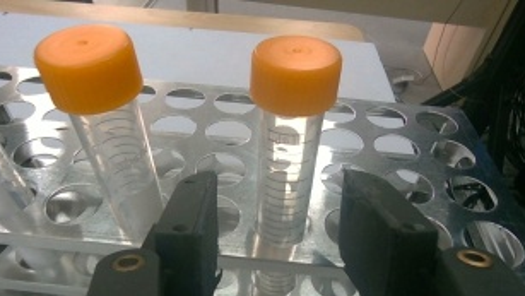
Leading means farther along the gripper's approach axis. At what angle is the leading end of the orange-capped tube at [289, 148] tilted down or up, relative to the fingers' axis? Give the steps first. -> Ends: lower [278, 250]; upper [300, 36]
Axis, upper to lower (right, down, forward): x=-0.03, y=0.79, z=0.62
Fingers: x=-0.03, y=-0.16, z=0.99
Result: Down by 61°
